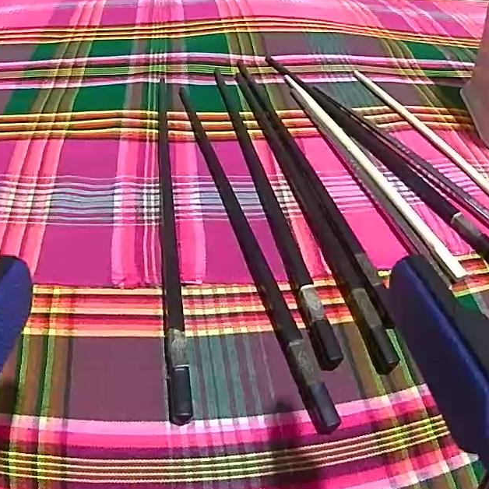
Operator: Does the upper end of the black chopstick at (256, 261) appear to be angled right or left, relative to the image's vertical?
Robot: left
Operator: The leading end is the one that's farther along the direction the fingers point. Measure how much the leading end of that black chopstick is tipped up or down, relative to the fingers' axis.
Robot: up by 20°
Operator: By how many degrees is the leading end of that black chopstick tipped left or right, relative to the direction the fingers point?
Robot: left by 15°
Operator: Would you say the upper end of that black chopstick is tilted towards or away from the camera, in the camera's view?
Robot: away
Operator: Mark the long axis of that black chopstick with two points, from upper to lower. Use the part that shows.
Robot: (180, 88) and (331, 431)
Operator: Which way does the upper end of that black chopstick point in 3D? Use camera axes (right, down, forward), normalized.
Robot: [-0.31, -0.73, 0.61]
